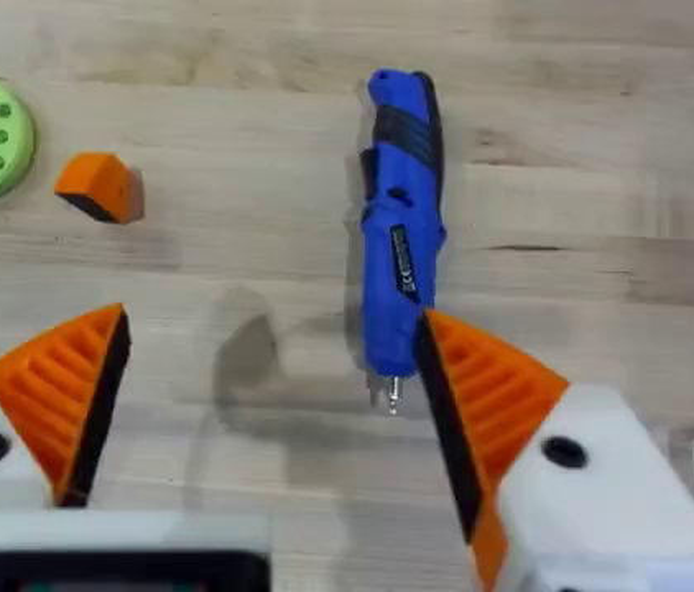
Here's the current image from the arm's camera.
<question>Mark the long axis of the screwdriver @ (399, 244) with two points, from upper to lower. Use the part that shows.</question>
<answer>(413, 69) and (385, 412)</answer>
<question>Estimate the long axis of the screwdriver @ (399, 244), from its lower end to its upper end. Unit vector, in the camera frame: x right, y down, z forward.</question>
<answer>(0.09, -0.99, 0.13)</answer>
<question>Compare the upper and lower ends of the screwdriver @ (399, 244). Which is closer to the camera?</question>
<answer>The lower end</answer>
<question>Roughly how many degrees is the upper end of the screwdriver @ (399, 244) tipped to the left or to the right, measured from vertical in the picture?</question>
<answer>To the right by 5°</answer>
